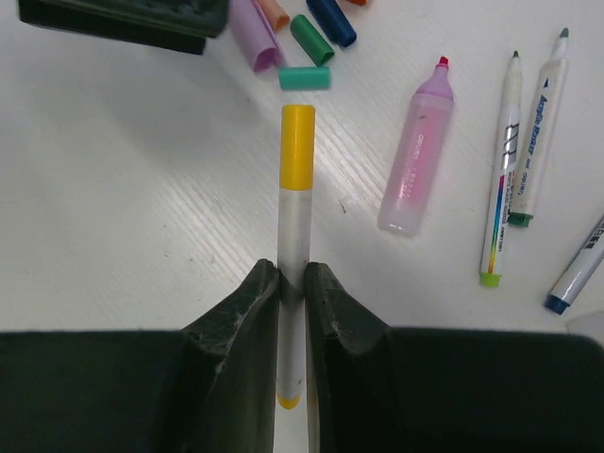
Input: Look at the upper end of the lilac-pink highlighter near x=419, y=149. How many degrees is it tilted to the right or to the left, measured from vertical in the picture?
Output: 15° right
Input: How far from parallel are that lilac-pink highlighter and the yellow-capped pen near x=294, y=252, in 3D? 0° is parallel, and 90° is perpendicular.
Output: 14°
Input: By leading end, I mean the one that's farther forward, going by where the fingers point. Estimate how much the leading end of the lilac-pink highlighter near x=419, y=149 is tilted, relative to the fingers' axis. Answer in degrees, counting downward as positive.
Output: -43
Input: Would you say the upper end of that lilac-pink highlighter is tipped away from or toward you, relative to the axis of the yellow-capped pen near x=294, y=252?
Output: Away
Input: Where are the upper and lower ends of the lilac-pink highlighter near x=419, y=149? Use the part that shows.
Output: x=444, y=57 and x=397, y=232
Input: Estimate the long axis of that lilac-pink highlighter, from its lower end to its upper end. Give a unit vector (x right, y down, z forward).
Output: [0.25, -0.97, -0.05]
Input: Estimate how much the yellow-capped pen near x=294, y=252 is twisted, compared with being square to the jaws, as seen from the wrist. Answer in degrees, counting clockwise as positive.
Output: 2
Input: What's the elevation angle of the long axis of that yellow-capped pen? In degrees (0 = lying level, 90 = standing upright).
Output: 9°
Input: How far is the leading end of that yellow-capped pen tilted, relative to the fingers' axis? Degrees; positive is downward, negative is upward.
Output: -49
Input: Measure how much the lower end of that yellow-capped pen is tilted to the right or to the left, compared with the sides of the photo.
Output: 2° left
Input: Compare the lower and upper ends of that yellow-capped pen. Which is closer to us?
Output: Upper
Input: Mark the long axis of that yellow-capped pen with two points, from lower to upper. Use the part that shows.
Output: x=289, y=409 and x=298, y=105
